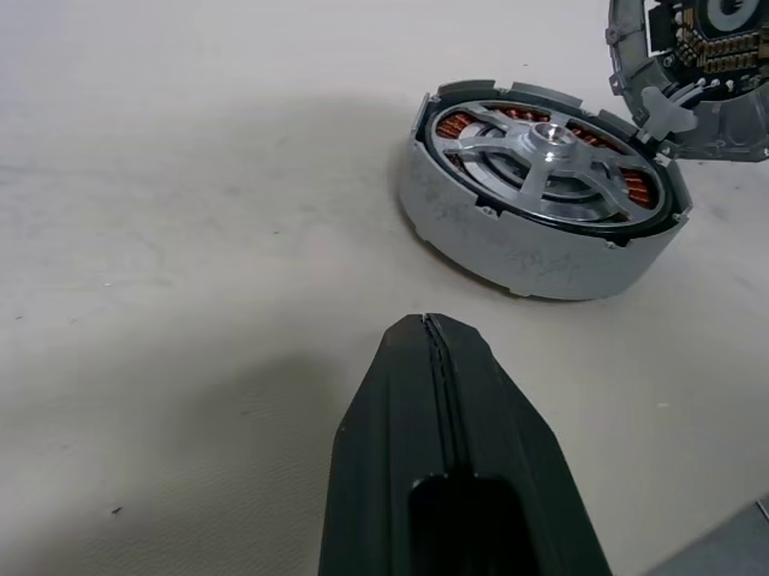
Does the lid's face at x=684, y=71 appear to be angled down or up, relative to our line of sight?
down
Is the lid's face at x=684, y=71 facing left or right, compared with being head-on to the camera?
left
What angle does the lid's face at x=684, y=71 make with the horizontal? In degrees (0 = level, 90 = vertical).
87 degrees
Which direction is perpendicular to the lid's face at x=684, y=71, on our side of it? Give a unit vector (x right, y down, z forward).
(-0.74, 0.45, -0.50)
